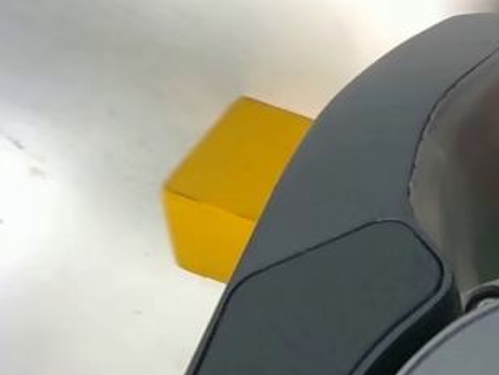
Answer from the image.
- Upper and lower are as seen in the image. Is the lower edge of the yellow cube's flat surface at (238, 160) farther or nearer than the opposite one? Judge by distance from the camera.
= nearer
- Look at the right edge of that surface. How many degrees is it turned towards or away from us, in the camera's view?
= towards us by 6°
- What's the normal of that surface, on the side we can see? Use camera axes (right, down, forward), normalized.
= x=-0.08, y=-0.58, z=-0.81
